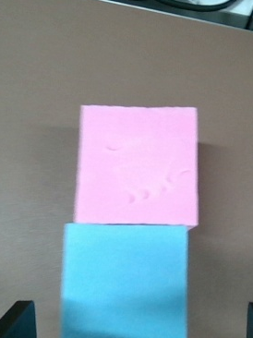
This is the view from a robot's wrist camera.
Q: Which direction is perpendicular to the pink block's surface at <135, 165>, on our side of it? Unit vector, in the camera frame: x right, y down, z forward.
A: [-0.06, -0.25, -0.97]
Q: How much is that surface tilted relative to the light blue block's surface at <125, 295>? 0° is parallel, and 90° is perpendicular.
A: 1°
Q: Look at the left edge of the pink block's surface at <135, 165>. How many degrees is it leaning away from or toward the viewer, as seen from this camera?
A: 2° away from the viewer
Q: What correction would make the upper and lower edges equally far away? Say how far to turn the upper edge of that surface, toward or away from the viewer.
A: turn it 15° toward the viewer
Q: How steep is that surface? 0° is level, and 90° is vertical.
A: 1°
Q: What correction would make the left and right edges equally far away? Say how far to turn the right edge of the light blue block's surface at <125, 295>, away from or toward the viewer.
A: turn it 4° away from the viewer
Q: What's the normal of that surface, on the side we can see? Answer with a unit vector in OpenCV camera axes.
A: [-0.06, -0.24, -0.97]
